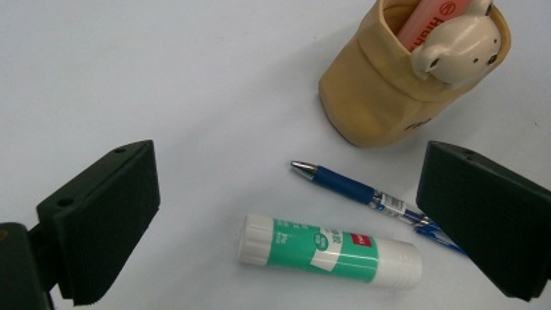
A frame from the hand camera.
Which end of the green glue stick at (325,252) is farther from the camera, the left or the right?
The right end
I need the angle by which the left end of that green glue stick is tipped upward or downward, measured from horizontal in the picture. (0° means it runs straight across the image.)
Upward by 11°
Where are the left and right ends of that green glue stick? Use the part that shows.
(242,235) and (421,270)
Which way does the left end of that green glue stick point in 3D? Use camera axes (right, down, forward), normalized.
[-0.97, -0.21, -0.10]
